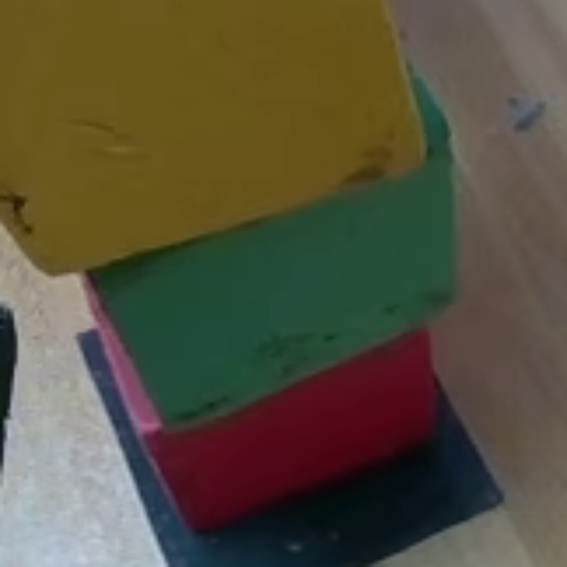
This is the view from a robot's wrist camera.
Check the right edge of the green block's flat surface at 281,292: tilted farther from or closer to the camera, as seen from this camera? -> Farther
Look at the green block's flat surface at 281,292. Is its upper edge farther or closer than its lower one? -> Closer
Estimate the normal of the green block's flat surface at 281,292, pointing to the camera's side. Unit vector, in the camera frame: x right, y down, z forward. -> (0.32, 0.78, -0.53)
